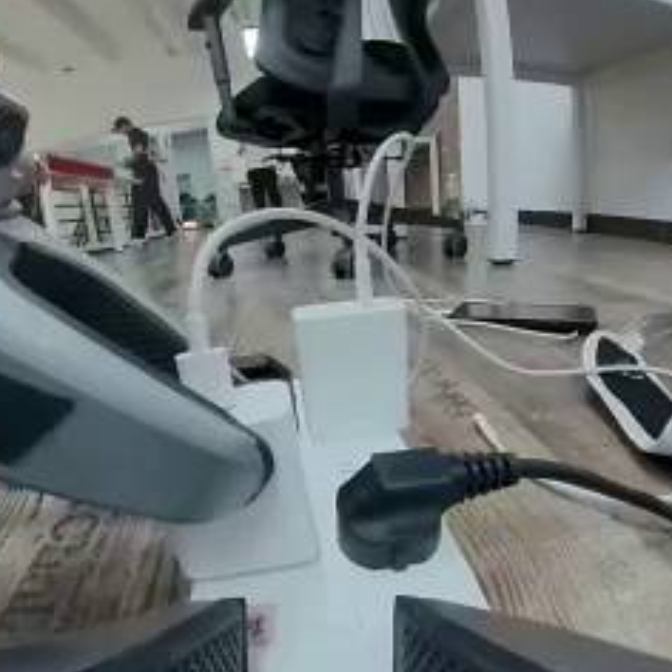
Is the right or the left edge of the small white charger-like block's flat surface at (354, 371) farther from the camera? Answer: Right.
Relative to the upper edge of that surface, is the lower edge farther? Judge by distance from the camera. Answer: Yes.
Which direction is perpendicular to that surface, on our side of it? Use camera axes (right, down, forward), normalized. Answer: (0.10, 0.25, -0.96)
